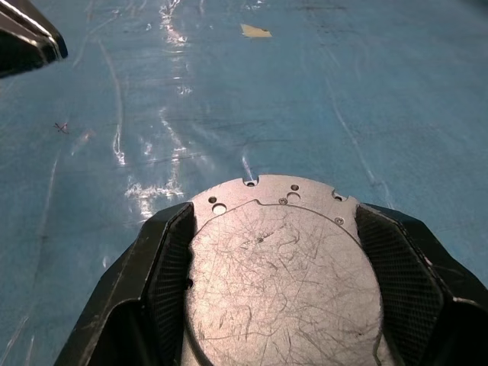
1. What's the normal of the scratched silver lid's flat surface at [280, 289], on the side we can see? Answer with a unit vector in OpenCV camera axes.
[-0.04, -0.68, -0.73]
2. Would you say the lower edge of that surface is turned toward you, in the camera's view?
yes
